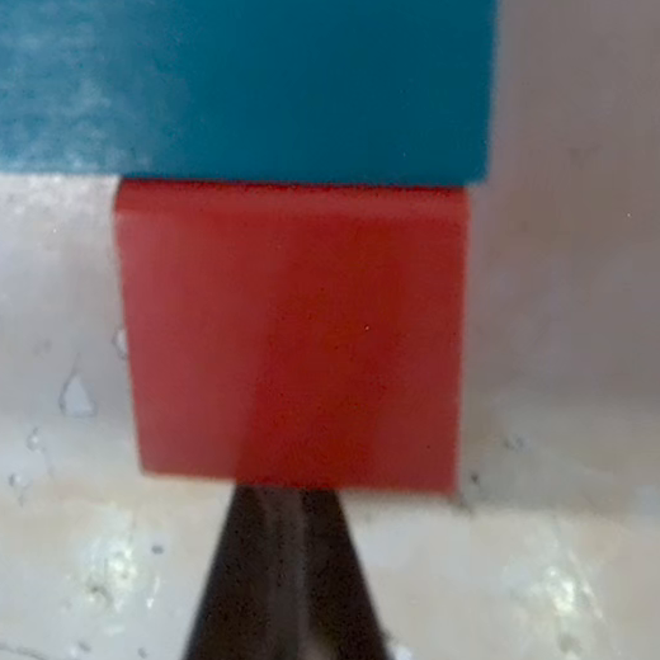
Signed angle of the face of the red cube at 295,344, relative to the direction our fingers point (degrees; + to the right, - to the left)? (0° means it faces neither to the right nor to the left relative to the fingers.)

-6

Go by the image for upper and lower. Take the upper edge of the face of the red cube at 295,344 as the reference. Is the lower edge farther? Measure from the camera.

Yes.

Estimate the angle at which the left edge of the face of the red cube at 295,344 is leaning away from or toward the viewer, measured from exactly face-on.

Away from the viewer by 7°.

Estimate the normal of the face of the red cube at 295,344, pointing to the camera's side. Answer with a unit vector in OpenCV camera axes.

x=-0.06, y=0.62, z=-0.78

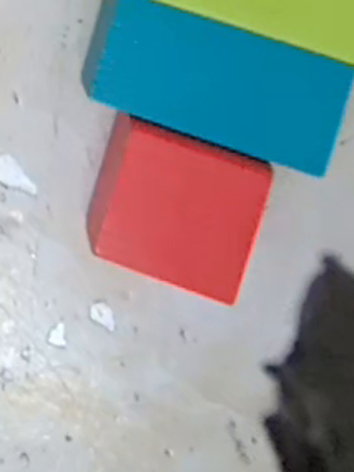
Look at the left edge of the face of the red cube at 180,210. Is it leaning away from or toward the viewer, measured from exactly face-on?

Toward the viewer.

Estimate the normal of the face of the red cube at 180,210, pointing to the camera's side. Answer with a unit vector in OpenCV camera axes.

x=0.13, y=0.41, z=-0.90

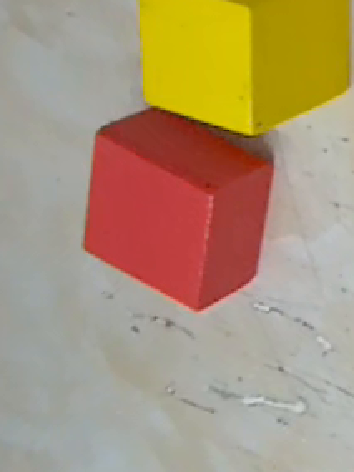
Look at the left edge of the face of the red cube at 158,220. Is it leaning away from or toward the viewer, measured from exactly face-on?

Away from the viewer.

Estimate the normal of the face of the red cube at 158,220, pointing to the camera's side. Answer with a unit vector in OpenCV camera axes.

x=-0.72, y=0.37, z=-0.59

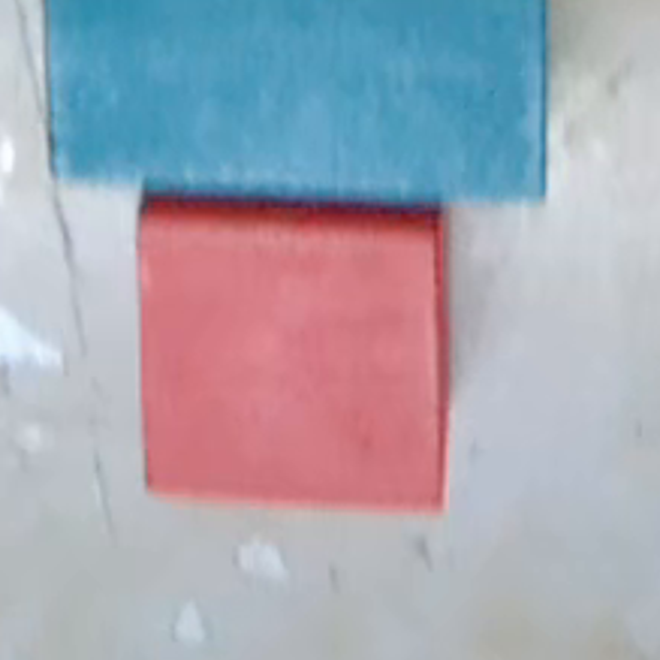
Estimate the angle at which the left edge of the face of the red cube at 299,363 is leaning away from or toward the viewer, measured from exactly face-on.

Away from the viewer by 10°.

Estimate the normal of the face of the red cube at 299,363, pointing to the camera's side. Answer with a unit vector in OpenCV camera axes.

x=-0.13, y=0.56, z=-0.82

